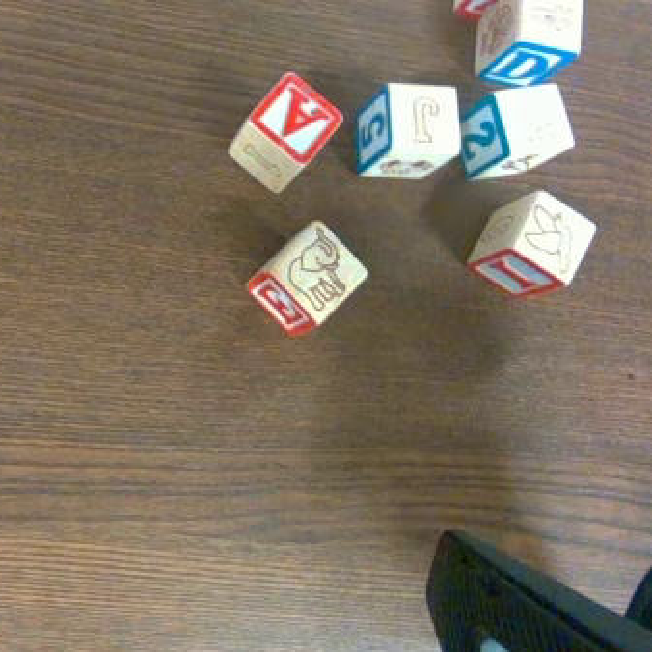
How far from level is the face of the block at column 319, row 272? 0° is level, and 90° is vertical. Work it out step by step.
Normal (right, down, forward): x=0.39, y=-0.18, z=-0.90
Up: x=0.41, y=-0.18, z=-0.90
Result: 1 degree

